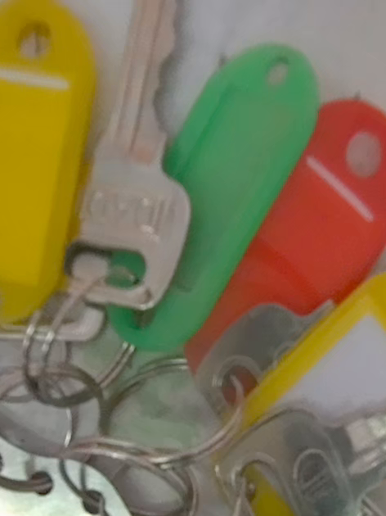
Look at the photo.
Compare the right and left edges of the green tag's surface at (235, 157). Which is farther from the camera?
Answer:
left
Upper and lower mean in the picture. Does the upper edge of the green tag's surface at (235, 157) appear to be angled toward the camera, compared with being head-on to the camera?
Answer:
no
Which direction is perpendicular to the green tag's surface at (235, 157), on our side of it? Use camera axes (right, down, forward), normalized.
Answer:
(-0.41, -0.41, -0.81)
